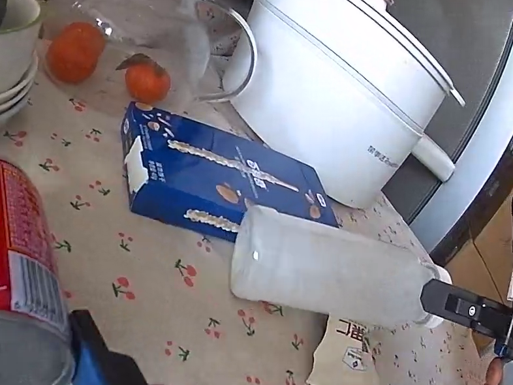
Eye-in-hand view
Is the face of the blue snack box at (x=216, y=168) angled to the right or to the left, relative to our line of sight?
right
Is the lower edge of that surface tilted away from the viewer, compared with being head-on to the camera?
no
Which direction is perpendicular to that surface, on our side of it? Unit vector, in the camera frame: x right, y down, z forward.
[0.56, -0.68, -0.46]
